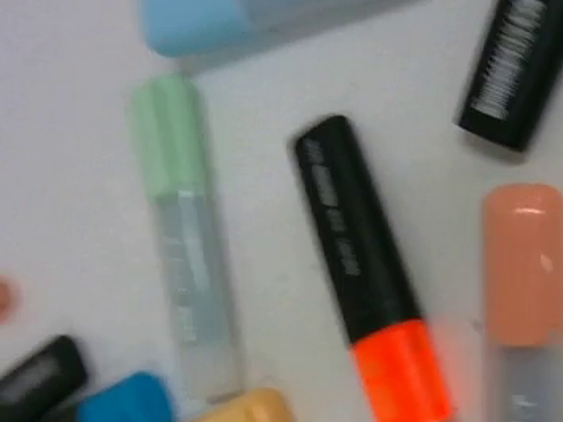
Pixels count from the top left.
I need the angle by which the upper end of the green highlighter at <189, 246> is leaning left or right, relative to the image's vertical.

10 deg left.

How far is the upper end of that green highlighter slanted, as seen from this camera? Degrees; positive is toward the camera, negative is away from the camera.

-4

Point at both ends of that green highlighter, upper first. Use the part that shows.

<157, 73> and <217, 401>

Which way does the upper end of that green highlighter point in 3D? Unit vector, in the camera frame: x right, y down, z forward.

x=-0.12, y=-0.99, z=0.11

